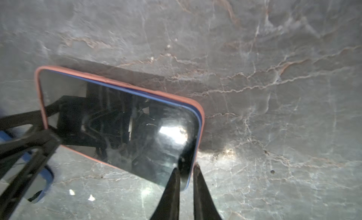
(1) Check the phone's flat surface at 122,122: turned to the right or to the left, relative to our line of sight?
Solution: left
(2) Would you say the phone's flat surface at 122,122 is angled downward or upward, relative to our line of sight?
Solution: down
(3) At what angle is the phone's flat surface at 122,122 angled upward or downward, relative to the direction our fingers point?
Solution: up by 10 degrees
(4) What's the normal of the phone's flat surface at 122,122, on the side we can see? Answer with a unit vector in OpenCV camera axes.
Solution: (-0.26, 0.34, -0.90)
